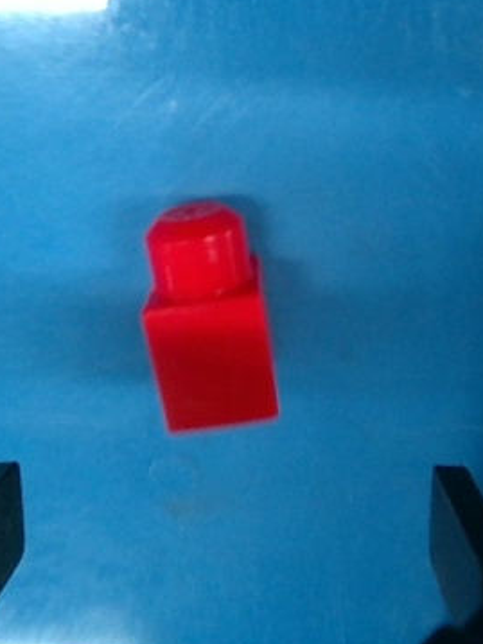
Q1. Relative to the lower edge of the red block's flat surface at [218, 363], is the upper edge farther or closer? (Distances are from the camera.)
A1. Closer.

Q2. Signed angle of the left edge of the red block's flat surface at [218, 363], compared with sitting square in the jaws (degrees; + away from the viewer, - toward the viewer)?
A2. -2

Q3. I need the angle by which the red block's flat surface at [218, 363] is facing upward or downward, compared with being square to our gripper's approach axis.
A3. 13° downward.

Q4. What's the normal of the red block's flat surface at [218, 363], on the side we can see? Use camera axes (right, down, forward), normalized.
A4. x=0.00, y=0.41, z=-0.91

